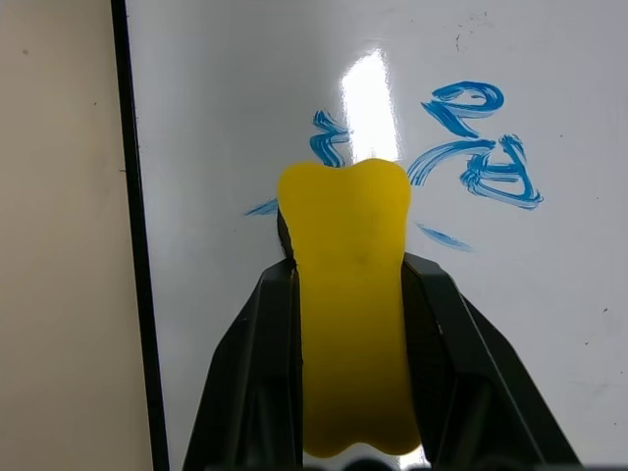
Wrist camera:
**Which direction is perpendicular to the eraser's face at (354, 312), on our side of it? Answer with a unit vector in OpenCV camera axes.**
x=0.00, y=-0.23, z=-0.97

